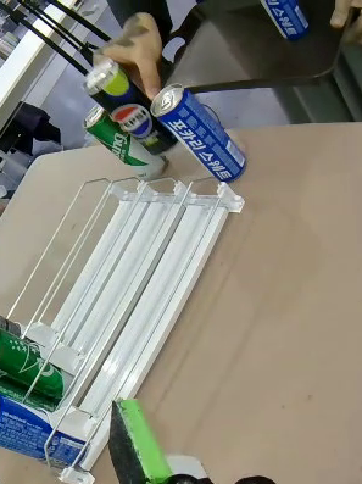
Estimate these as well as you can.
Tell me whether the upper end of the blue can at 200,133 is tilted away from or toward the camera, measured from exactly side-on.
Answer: toward
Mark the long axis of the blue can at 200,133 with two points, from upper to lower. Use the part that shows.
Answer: 159,93 and 239,176
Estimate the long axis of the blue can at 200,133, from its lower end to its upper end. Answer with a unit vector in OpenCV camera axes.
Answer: [-0.61, -0.54, -0.57]
